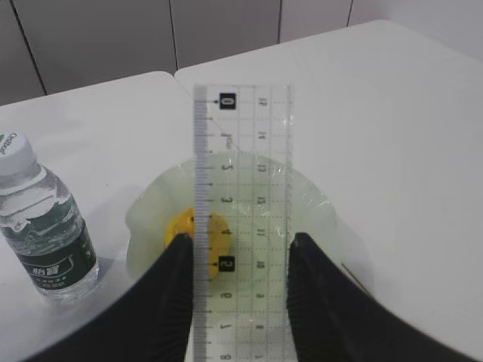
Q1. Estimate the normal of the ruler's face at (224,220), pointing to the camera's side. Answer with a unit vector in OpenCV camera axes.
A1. (0.12, 0.06, -0.99)

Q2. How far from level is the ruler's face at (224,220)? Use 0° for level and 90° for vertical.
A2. 50°

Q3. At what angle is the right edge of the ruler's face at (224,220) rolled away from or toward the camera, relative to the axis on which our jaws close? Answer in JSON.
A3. {"direction": "away", "degrees": 5}

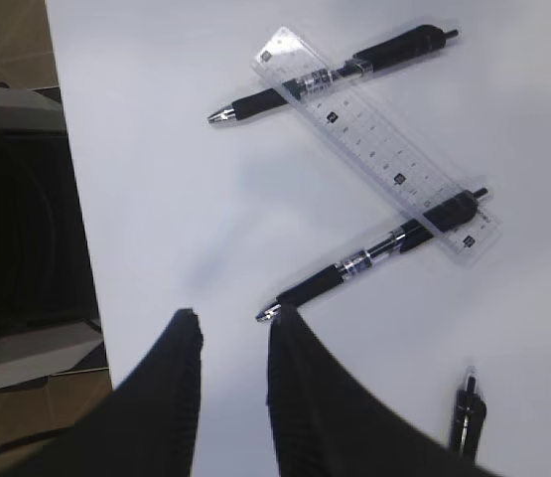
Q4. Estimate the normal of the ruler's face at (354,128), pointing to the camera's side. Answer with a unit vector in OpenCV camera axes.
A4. (0.02, 0.04, -1.00)

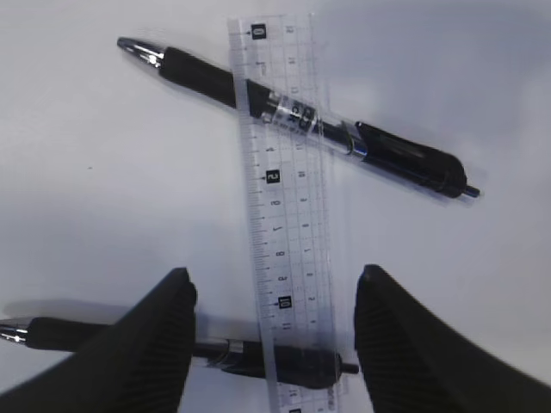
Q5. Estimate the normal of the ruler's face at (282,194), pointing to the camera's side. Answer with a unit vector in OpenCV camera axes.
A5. (0.11, 0.23, -0.97)

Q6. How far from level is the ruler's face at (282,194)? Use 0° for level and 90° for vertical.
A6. 1°

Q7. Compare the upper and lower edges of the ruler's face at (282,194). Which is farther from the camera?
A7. the lower edge

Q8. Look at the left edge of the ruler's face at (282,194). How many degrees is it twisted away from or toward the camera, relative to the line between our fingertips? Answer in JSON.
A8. {"direction": "toward", "degrees": 5}

